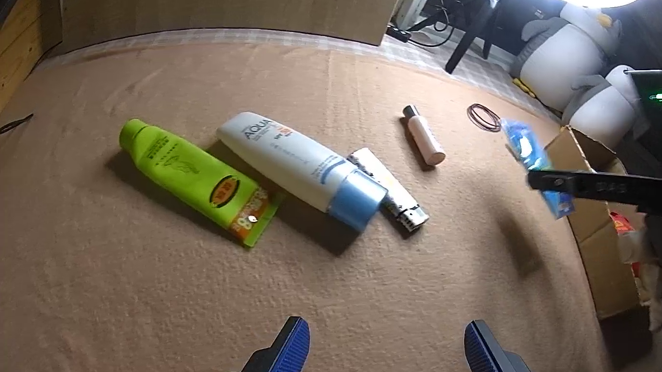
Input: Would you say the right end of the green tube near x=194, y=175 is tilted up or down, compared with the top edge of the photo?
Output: Down.
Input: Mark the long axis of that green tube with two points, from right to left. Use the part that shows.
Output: x=267, y=225 and x=125, y=124
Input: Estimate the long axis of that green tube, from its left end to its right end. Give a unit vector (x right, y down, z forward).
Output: (0.84, 0.54, -0.06)
